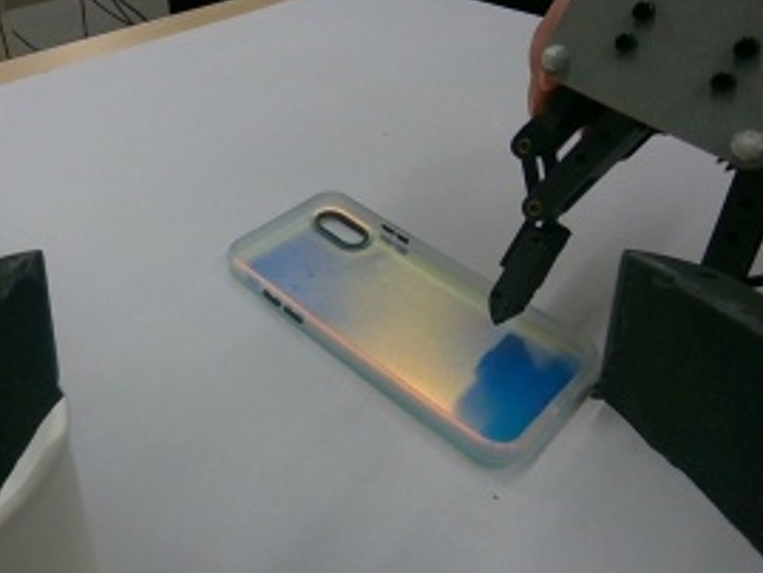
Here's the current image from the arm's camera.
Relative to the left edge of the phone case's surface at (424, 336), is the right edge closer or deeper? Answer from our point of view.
Deeper.

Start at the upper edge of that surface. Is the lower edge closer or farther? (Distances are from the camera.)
Closer.

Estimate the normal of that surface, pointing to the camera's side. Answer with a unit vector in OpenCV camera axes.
x=0.13, y=-0.75, z=-0.64

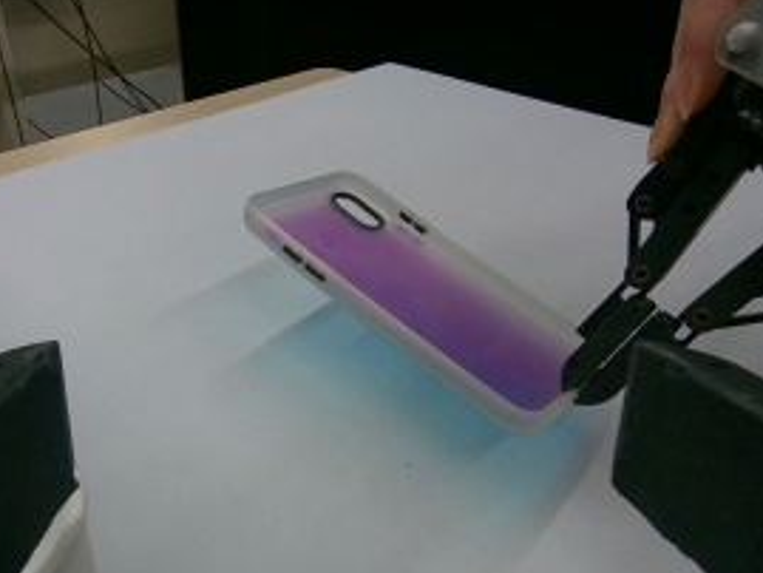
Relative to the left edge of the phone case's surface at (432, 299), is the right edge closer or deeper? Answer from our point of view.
Deeper.

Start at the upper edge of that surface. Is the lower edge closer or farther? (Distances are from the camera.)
Closer.

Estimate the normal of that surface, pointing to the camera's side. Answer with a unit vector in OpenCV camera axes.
x=0.38, y=-0.81, z=-0.46

